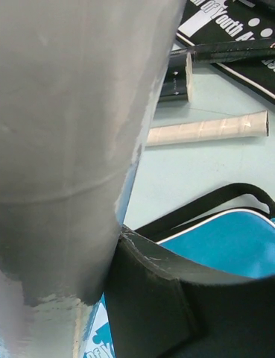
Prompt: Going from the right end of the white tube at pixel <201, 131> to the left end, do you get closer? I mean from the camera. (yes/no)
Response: No.

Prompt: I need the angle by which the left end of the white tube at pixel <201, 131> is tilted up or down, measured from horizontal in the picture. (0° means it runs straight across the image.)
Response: Down by 7 deg.

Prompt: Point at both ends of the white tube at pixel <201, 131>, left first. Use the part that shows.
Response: <146, 138> and <268, 123>

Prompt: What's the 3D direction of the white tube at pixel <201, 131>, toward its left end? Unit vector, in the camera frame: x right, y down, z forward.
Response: x=-0.95, y=0.03, z=0.32

